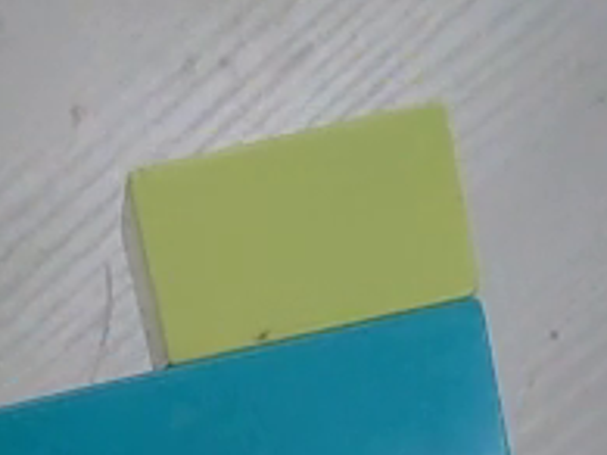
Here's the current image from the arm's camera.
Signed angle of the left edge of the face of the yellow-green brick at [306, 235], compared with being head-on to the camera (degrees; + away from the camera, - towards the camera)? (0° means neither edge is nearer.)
-8
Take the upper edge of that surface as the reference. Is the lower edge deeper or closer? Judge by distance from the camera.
Closer.
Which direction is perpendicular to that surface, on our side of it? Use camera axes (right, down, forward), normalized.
(0.13, -0.21, -0.97)
